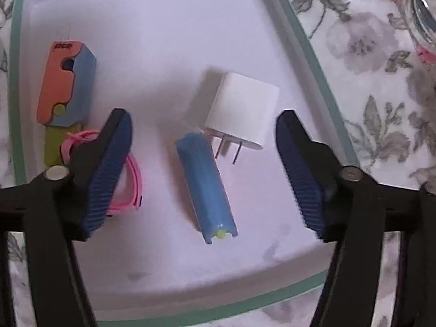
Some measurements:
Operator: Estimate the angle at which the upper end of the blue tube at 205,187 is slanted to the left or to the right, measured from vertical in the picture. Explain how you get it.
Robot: Ends: upper 190,132; lower 221,240
Result: left by 16°
